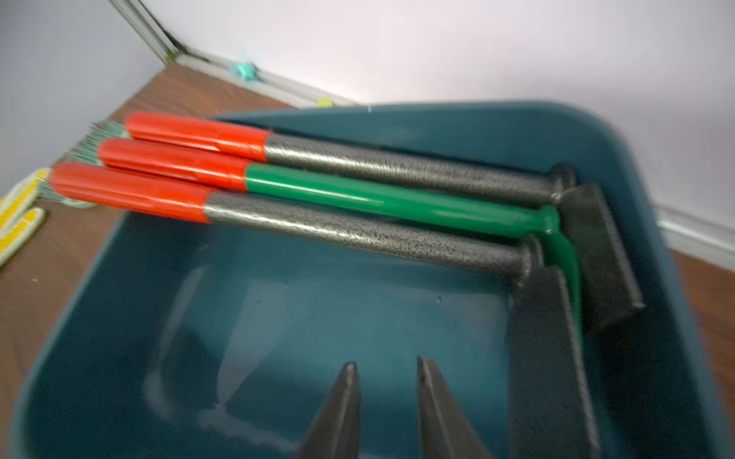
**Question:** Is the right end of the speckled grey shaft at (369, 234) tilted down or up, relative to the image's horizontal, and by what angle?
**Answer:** 12° down.

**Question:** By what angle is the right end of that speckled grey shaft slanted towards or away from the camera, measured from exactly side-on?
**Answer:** 5° towards.

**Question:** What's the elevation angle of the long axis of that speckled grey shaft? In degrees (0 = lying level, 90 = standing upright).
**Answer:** 14°.

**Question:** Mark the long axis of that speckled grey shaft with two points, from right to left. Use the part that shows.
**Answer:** (528, 267) and (205, 200)

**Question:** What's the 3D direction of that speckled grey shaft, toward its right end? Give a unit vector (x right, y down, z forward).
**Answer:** (0.98, 0.19, -0.07)

